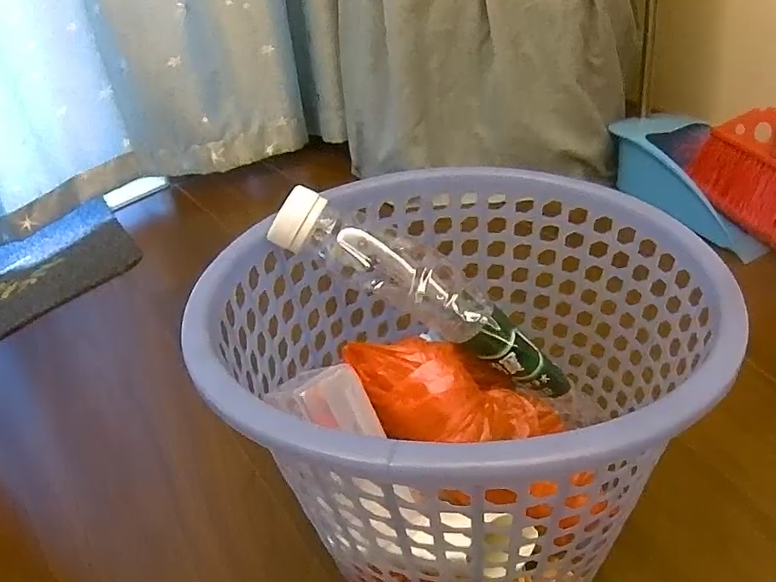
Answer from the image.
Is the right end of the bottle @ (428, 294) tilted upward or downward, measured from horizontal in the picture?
Downward.
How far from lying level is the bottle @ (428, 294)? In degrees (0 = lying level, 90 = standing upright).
35°.
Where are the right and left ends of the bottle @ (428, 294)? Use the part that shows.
(570, 393) and (282, 204)
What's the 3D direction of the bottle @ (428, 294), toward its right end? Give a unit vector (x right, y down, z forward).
[0.83, 0.55, -0.01]
